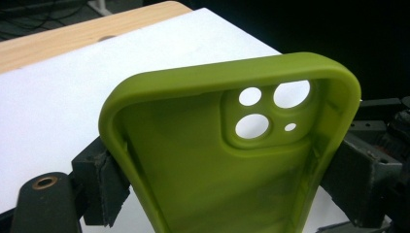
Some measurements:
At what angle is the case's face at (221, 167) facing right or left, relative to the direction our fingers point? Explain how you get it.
Normal (right, down, forward): [0.11, 0.52, -0.85]
Fingers: [0.00, -0.30, 0.95]
Result: 6 deg right

